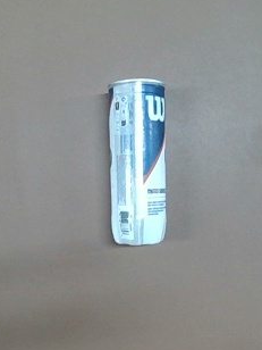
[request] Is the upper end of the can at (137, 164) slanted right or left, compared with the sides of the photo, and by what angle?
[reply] 1° left.
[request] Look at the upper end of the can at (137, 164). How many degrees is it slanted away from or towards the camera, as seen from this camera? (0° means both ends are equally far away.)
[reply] 4° away from the camera.
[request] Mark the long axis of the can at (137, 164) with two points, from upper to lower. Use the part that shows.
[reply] (135, 78) and (138, 244)
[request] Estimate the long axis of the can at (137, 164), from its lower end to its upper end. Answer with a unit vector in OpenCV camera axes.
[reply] [-0.02, -1.00, 0.04]
